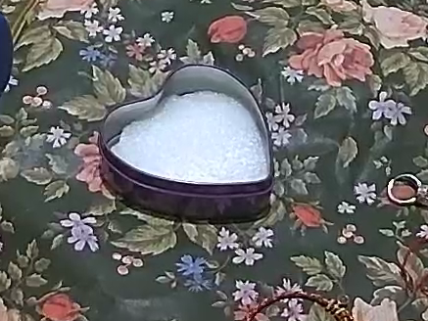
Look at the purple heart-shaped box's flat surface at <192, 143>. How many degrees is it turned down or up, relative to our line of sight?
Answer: 45 degrees up
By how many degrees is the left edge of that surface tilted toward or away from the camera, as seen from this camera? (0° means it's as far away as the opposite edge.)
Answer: 2 degrees away
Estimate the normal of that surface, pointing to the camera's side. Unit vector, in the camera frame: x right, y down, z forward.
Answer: x=-0.01, y=-0.68, z=-0.73
